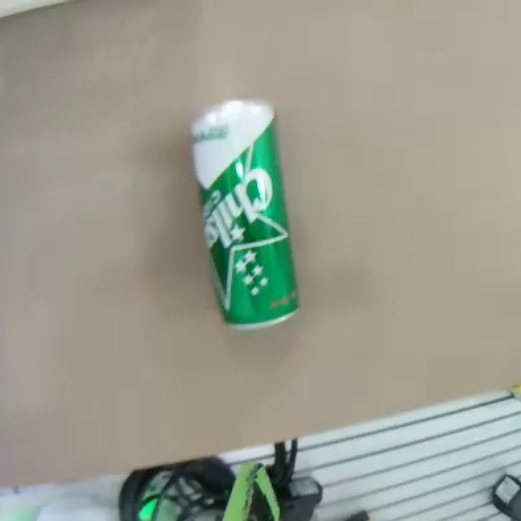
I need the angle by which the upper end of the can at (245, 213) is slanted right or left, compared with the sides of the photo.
7 degrees left
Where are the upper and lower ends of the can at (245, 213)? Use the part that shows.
(234, 100) and (262, 326)
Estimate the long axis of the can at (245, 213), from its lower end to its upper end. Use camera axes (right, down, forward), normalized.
(-0.14, -0.97, -0.20)
